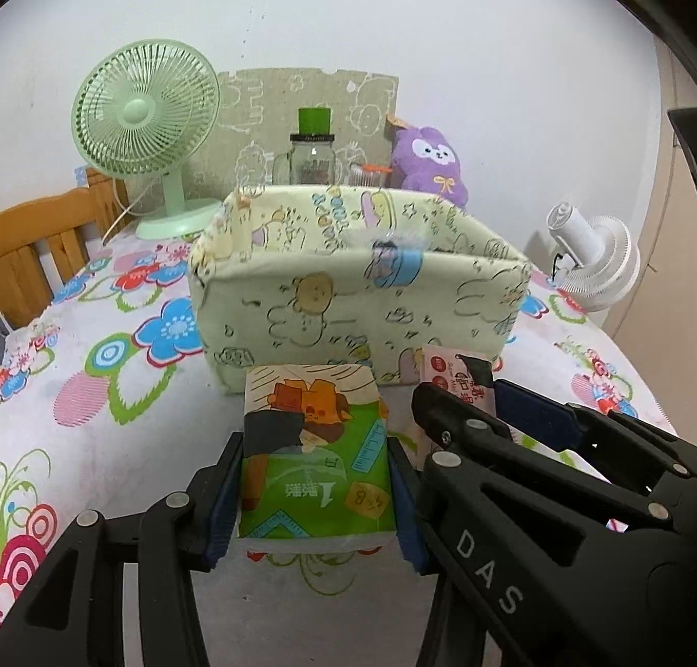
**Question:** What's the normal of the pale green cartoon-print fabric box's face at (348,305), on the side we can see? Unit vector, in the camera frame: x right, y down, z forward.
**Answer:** x=0.20, y=0.64, z=-0.75

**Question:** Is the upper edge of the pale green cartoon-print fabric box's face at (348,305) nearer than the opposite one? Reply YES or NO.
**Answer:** YES

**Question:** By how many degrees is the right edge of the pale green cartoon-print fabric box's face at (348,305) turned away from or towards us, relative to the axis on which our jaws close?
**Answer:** 6° away

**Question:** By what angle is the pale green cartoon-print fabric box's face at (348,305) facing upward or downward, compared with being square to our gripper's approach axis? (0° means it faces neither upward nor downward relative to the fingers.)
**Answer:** 29° down

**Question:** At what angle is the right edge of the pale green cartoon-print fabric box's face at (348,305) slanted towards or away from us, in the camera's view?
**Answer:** 14° away

